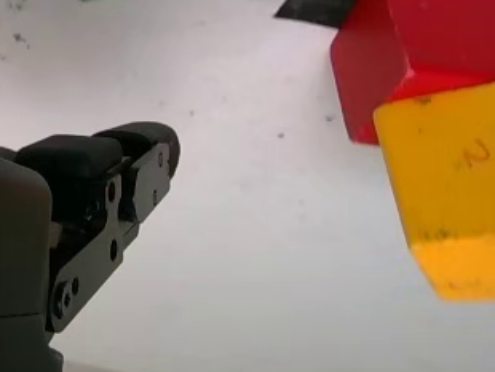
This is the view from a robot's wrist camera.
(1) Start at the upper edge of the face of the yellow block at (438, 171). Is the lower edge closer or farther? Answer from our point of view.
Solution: Closer.
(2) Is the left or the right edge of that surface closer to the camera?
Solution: The right edge.
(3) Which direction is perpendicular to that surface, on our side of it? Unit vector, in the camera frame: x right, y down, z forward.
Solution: [-0.35, -0.40, -0.85]
